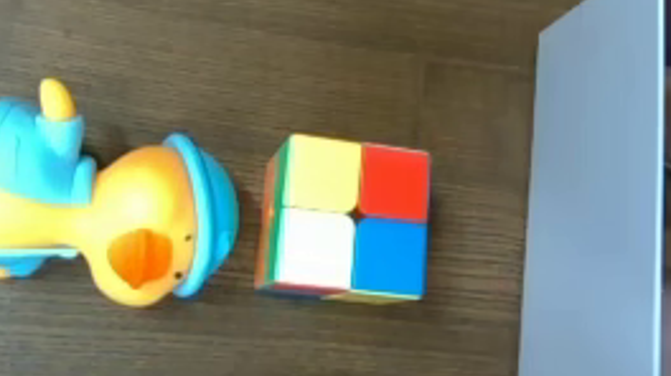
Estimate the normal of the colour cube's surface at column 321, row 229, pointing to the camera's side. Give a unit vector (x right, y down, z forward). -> [0.22, -0.16, -0.96]
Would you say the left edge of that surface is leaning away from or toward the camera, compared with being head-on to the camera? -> toward
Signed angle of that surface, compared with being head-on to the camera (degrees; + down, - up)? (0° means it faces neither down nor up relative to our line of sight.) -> -7
